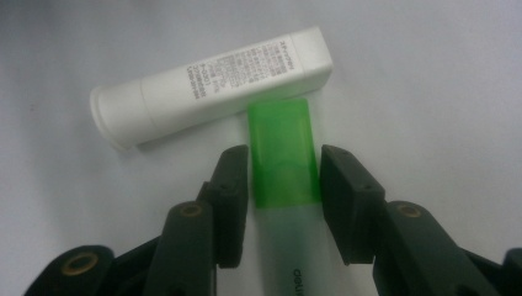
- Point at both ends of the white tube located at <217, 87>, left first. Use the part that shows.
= <98, 127> and <328, 51>
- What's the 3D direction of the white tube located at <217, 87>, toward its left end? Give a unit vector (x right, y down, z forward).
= (-0.95, 0.32, -0.04)
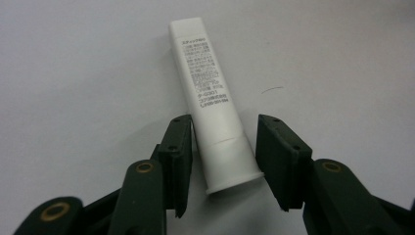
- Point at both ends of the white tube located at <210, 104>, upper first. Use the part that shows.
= <182, 18> and <236, 186>
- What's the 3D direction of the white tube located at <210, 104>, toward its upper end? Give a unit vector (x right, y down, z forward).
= (-0.28, -0.92, 0.25)
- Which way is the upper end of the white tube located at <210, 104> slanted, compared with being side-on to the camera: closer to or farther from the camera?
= farther
